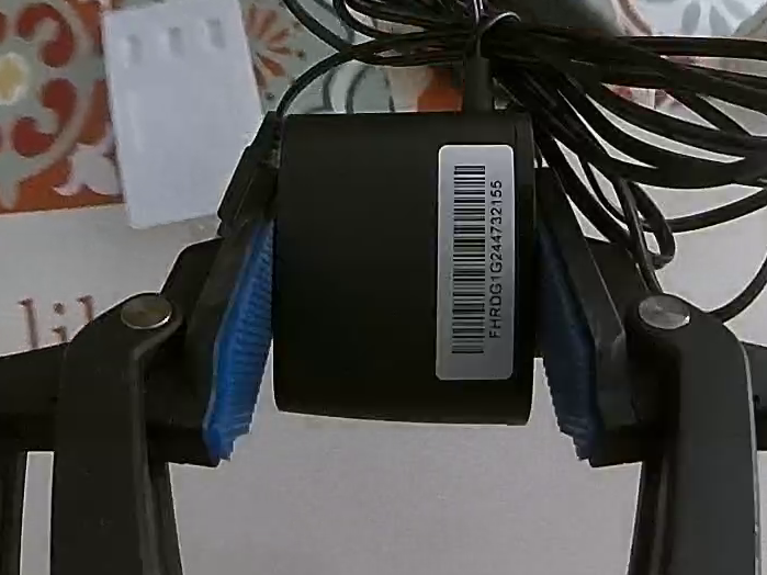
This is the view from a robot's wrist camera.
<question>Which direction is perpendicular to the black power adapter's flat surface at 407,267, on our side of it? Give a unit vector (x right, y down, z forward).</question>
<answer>[-0.09, 0.05, -1.00]</answer>
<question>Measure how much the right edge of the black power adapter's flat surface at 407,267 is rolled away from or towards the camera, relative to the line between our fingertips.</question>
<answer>4° towards the camera</answer>
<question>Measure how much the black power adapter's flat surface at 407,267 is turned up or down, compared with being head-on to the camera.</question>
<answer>1° down</answer>
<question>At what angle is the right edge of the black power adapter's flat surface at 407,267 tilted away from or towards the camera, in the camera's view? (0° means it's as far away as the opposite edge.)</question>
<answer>3° towards the camera</answer>
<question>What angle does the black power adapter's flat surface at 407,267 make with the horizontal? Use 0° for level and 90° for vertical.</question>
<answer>11°</answer>
